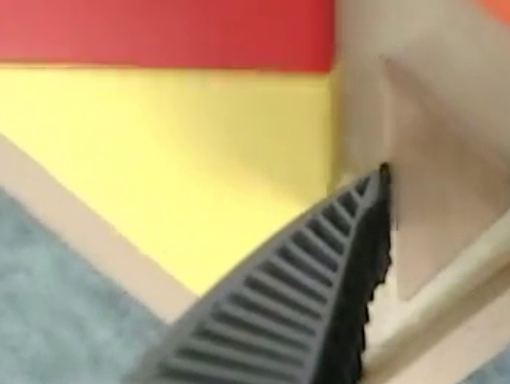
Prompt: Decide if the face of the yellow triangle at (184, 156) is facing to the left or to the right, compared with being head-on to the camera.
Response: To the left.

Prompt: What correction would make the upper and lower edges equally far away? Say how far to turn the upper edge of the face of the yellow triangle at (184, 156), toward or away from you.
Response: Turn it away from me by 27 deg.

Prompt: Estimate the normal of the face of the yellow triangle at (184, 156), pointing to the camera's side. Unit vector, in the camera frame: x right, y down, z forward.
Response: x=-0.30, y=0.46, z=-0.83

